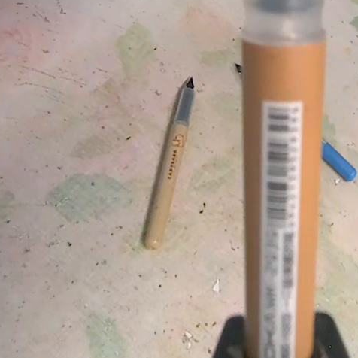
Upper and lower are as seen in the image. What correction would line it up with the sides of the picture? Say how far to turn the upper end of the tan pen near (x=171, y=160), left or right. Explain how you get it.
Ends: upper (x=190, y=77); lower (x=150, y=249)
Result: turn it 13° left
